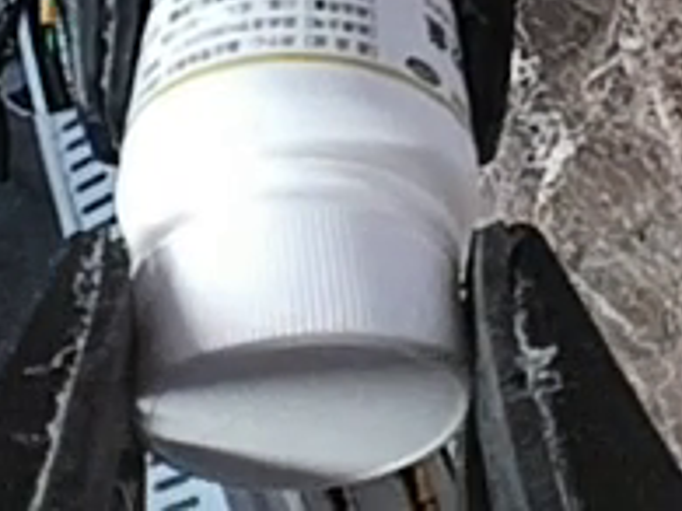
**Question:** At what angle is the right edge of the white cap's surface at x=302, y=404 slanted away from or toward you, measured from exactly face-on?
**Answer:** Away by 4 deg.

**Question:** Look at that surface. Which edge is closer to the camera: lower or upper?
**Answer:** Upper.

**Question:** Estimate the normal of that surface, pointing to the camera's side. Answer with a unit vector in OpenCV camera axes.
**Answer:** x=0.06, y=0.73, z=-0.69

